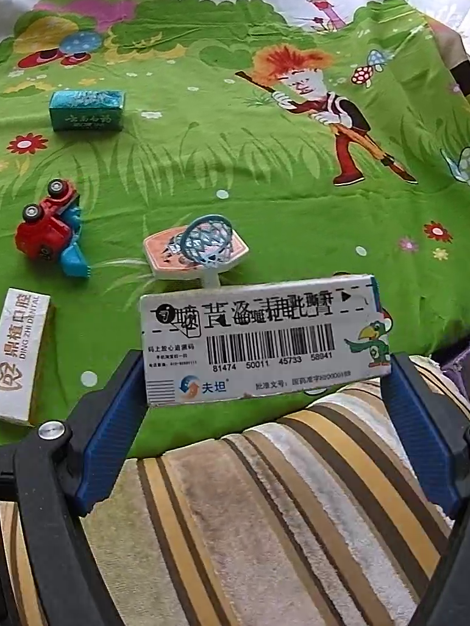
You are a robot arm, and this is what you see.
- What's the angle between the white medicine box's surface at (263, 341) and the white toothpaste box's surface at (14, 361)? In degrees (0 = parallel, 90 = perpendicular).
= 19 degrees
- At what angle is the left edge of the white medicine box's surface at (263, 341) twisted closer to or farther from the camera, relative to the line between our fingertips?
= 6 degrees closer to the camera
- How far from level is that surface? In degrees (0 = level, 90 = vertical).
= 20 degrees
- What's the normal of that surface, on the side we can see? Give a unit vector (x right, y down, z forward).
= (0.03, -0.16, -0.99)
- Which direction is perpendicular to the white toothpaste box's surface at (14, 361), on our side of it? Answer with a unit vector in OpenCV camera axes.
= (0.19, -0.44, -0.88)
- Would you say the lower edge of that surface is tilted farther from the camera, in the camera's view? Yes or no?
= no
